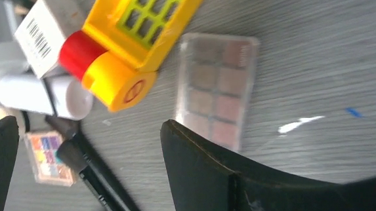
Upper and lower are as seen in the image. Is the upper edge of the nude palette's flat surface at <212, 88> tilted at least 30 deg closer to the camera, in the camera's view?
nope

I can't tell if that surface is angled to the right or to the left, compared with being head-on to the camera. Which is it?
left

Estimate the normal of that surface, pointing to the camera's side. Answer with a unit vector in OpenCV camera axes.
[-0.39, 0.26, -0.88]

